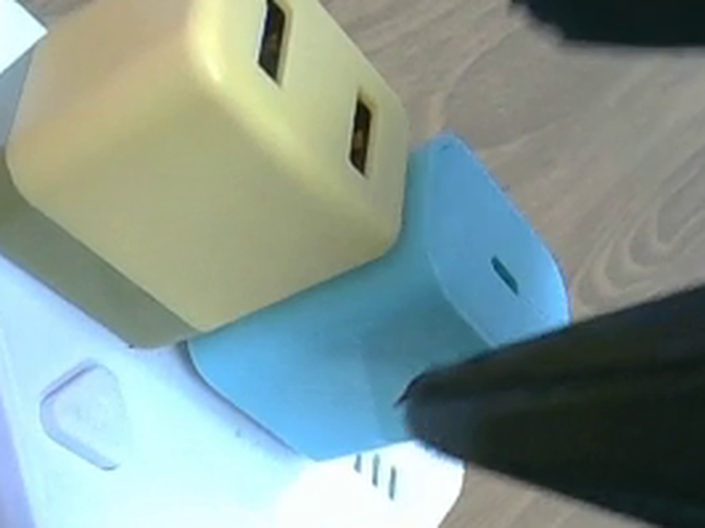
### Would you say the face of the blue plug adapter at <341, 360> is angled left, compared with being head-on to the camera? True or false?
true

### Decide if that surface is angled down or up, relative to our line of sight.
down

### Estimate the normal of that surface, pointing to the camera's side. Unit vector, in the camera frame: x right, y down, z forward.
[-0.11, 0.75, -0.65]

